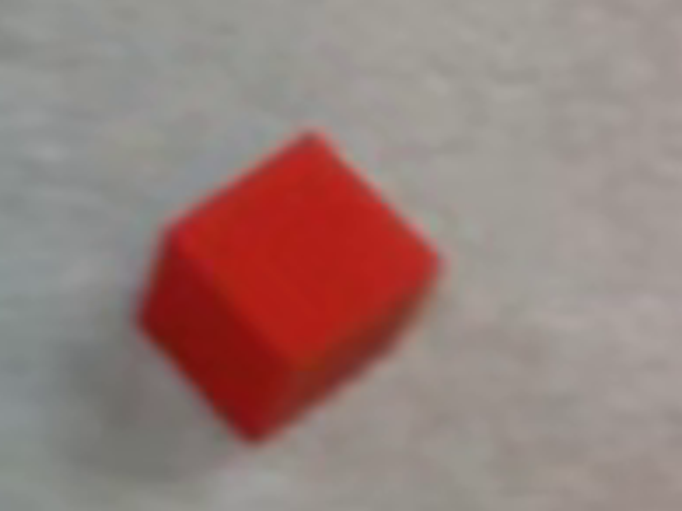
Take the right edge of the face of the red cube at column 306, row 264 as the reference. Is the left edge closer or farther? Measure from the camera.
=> closer
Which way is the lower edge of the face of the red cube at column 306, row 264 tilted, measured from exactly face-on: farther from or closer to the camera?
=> closer
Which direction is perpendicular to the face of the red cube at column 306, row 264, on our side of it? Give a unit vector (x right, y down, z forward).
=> [0.22, -0.50, -0.83]
